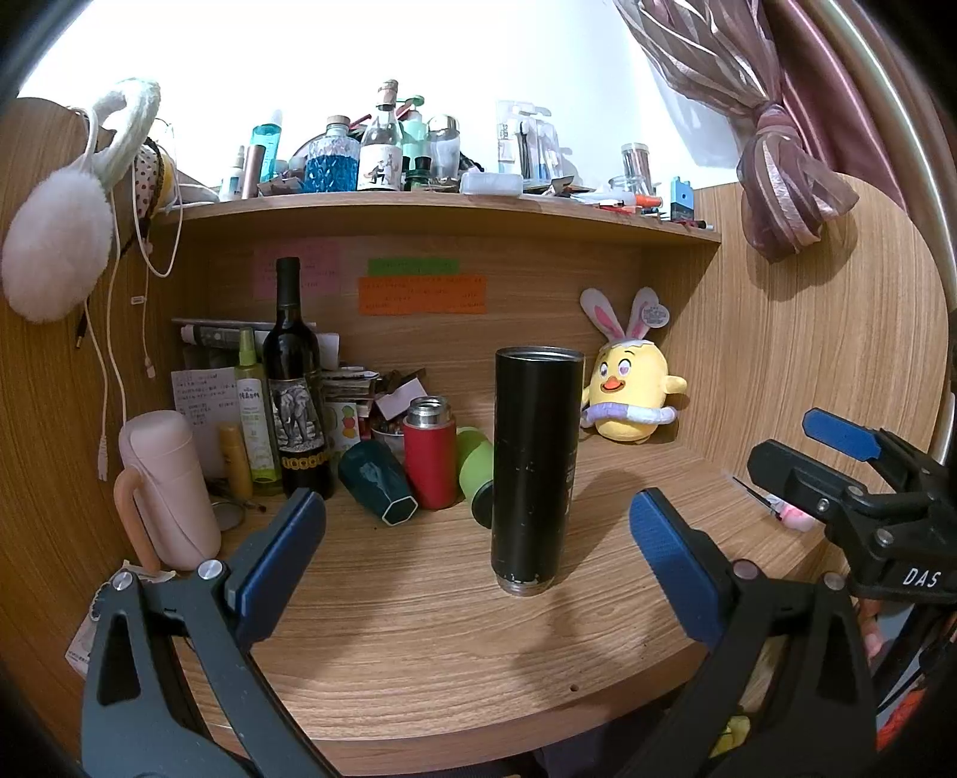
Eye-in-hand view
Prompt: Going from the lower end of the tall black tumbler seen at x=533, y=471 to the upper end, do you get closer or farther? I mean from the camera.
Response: closer

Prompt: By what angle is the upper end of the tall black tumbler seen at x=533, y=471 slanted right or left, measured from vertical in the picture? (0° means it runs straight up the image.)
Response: 4 degrees right

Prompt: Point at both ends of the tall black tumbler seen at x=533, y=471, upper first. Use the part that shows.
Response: x=539, y=345 and x=521, y=596

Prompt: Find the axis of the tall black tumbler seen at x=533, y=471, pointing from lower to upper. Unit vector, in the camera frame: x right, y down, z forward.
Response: [0.01, -0.97, -0.24]

